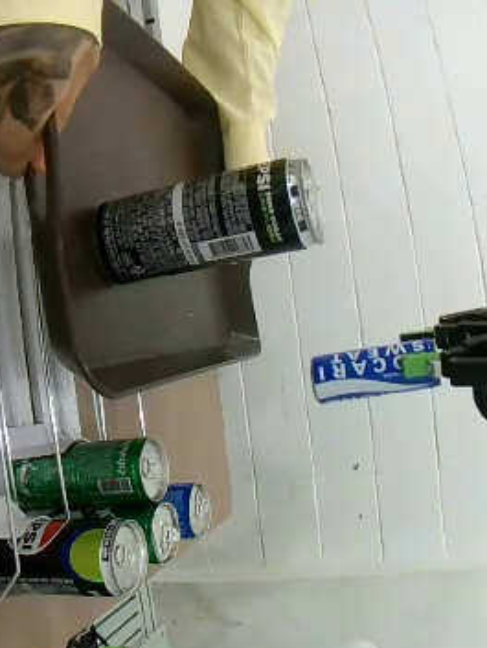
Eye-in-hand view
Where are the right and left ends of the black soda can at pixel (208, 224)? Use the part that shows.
(320, 201) and (98, 250)
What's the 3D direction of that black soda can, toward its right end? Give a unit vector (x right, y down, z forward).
(0.96, -0.17, -0.23)
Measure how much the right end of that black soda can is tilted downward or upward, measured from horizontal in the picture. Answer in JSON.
{"direction": "up", "degrees": 12}
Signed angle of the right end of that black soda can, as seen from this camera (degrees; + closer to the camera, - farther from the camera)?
15
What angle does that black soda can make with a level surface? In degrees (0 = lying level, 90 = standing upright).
85°
